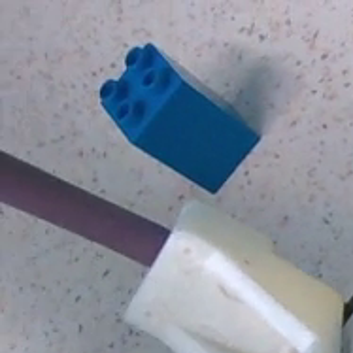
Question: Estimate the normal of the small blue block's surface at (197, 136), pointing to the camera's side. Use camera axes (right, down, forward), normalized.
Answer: x=0.29, y=0.47, z=-0.83

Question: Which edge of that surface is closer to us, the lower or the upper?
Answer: The upper edge

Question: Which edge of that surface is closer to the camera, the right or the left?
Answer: The left edge

